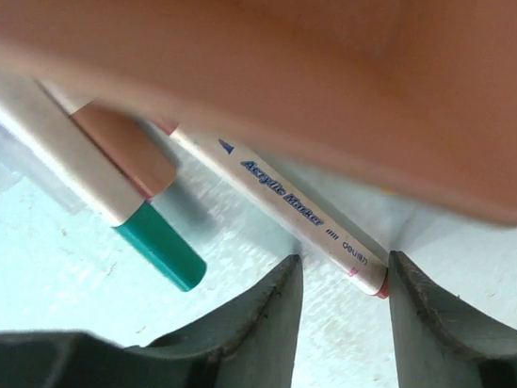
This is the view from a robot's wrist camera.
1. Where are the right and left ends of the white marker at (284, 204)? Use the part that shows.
(394, 287) and (166, 113)
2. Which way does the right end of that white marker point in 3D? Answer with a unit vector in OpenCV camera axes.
(0.77, 0.59, 0.23)
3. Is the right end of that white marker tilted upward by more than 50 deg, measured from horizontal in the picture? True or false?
False
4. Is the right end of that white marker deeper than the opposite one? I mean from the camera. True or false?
True
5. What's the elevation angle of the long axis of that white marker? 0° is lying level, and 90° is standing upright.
1 deg
